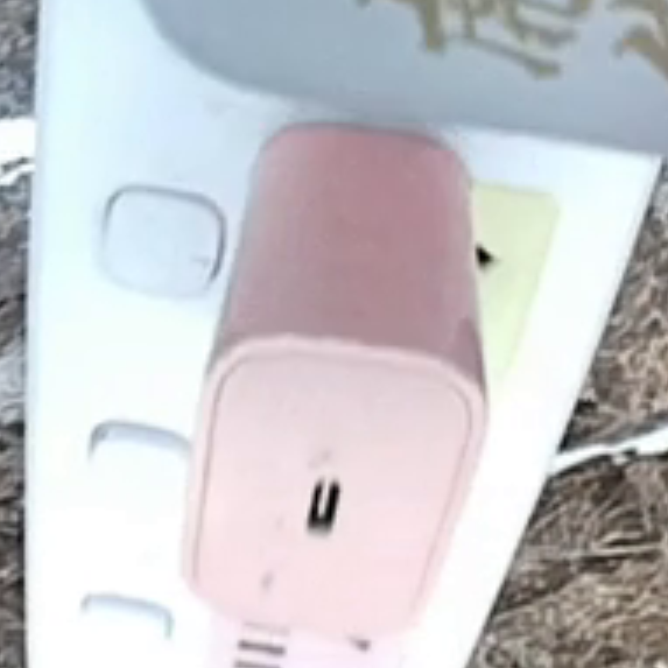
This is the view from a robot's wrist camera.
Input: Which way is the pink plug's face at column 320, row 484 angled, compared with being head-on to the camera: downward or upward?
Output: down
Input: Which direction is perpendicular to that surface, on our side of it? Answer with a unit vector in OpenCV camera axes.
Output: [-0.06, 0.61, -0.79]
